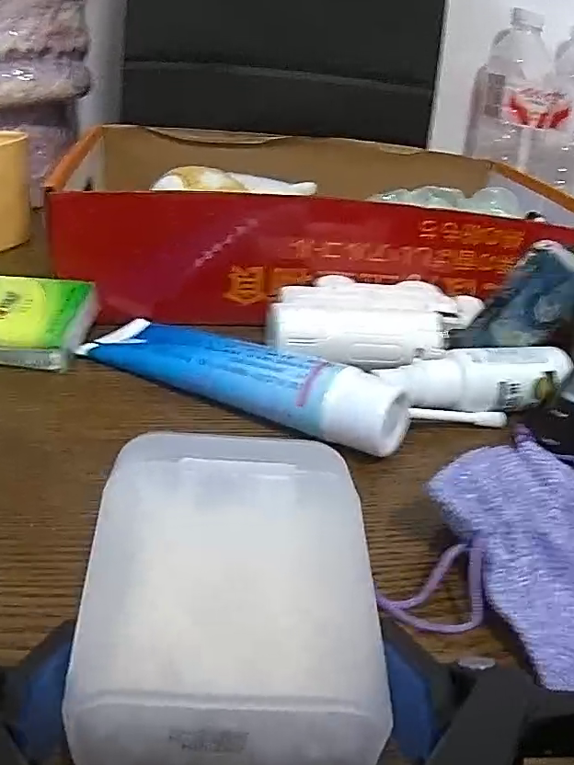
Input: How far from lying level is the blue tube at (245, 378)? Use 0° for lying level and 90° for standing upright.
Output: 6 degrees
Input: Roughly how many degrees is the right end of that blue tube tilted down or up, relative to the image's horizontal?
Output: down by 18 degrees
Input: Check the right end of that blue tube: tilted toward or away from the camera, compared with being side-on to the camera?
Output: toward the camera
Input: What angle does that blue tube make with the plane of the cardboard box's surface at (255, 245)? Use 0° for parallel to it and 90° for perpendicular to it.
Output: 42 degrees
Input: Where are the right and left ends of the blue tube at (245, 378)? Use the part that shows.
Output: (405, 430) and (84, 329)
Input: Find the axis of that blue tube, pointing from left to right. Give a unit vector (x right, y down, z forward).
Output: [0.82, 0.25, -0.52]
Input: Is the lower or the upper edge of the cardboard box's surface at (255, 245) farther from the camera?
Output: the lower edge
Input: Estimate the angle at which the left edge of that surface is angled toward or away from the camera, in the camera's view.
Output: toward the camera by 5 degrees
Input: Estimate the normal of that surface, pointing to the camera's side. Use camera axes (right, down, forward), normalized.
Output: [0.12, 0.52, -0.84]
